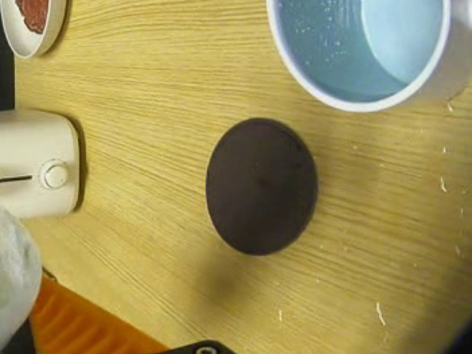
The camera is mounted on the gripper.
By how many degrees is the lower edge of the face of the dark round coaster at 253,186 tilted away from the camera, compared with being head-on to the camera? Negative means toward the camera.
6
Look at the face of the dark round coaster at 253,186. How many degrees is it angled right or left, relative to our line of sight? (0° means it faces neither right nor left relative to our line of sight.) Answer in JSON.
{"direction": "left", "degrees": 39}
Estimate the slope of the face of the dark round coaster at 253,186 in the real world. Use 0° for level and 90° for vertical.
2 degrees
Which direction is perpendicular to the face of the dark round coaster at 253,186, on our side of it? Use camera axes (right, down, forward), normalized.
x=-0.66, y=0.07, z=-0.75
